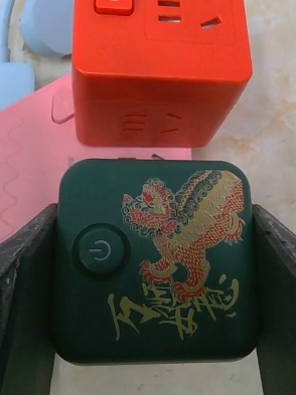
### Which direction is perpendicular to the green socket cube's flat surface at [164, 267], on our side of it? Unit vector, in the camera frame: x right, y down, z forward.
(0.03, -0.24, -0.97)

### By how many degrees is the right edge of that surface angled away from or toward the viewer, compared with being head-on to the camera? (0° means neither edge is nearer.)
4° away.

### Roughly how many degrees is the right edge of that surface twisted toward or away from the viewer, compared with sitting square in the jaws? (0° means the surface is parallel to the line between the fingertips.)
4° away.

